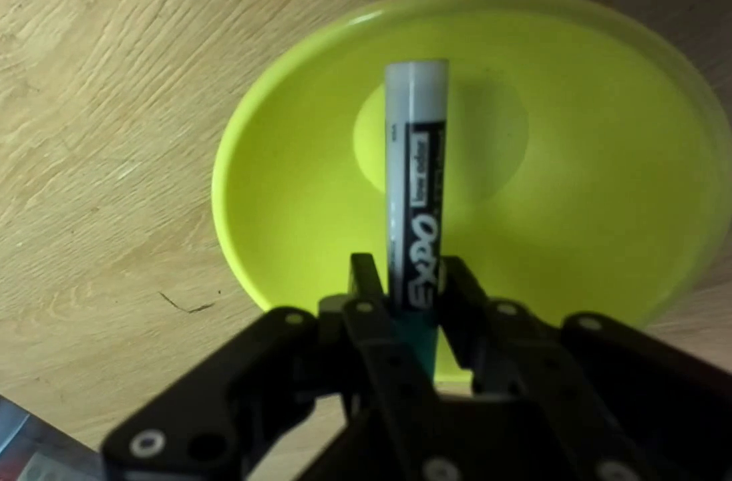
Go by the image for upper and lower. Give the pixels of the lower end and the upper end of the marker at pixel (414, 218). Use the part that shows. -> (411, 370) and (418, 61)
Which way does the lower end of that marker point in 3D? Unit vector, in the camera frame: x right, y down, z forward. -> [0.01, 0.94, 0.33]
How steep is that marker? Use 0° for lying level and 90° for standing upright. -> 20 degrees
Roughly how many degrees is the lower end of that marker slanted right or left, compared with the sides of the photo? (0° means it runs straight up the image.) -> Left by 1 degree
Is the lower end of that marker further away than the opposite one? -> Yes
